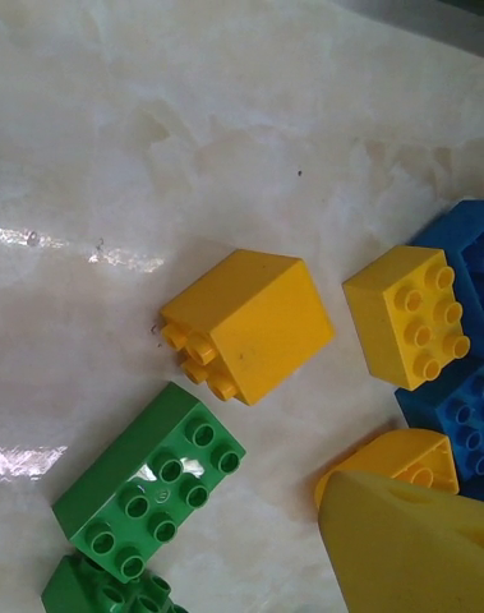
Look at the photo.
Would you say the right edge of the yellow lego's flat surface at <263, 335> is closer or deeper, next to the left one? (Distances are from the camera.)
Deeper
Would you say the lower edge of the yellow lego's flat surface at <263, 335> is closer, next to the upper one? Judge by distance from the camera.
No
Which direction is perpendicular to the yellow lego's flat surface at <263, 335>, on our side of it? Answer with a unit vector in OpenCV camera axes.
x=0.57, y=0.18, z=-0.80
